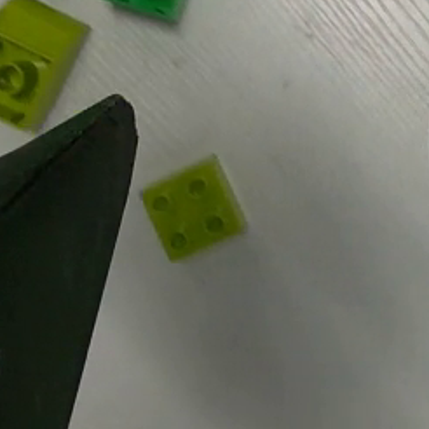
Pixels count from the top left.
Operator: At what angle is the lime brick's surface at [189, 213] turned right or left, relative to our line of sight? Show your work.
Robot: Normal (right, down, forward): [-0.12, 0.18, -0.98]
Result: left by 9 degrees
